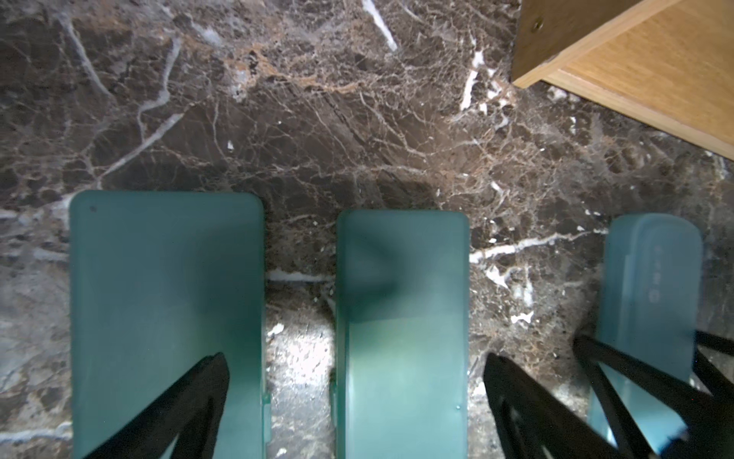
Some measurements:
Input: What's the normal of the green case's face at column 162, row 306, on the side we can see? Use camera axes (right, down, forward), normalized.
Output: [0.26, 0.01, -0.97]
